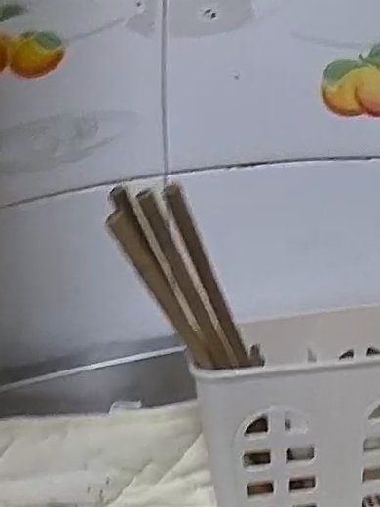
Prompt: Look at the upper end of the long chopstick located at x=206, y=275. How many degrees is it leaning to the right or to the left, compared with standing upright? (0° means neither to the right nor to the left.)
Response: 15° left

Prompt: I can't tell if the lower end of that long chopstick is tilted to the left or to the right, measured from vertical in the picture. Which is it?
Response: Right

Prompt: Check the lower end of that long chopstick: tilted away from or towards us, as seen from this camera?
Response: Away

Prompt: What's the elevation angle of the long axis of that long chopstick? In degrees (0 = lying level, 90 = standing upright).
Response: 65°

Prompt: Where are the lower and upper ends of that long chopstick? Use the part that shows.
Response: x=245, y=367 and x=168, y=182

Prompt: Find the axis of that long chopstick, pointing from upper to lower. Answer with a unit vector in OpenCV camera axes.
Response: (0.34, 0.77, 0.54)

